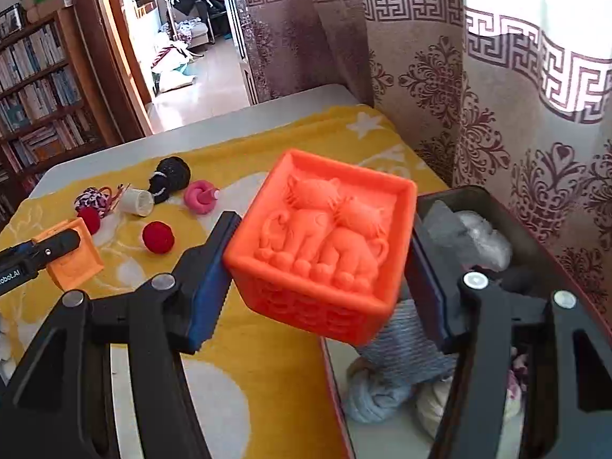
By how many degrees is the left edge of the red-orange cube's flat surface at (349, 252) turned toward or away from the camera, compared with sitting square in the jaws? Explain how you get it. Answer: Normal (right, down, forward): [-0.04, -0.56, -0.83]
Line between the fingertips: [1.00, 0.01, -0.03]
Result: 1 degree away
